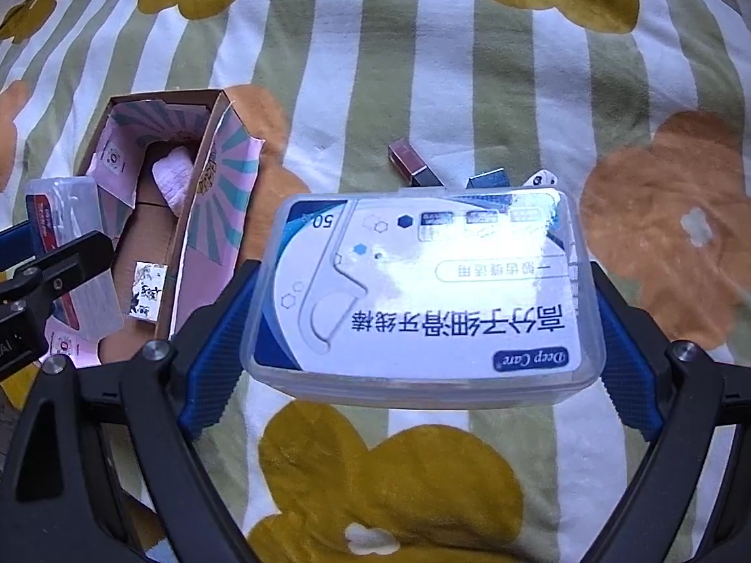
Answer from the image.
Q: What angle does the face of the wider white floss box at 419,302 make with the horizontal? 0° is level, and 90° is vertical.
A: 16°
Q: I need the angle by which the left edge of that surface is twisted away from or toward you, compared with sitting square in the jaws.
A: Away from me by 7°
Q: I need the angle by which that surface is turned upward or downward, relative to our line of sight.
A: Upward by 19°
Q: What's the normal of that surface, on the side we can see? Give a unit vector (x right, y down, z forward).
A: x=-0.20, y=-0.38, z=-0.90
